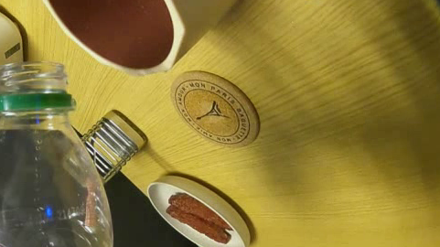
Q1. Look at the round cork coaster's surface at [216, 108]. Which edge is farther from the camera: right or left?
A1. The left edge.

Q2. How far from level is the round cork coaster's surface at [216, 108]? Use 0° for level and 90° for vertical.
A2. 2 degrees.

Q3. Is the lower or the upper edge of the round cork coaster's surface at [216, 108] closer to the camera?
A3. The upper edge.

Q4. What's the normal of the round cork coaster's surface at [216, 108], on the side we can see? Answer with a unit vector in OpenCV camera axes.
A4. (-0.46, 0.66, -0.59)

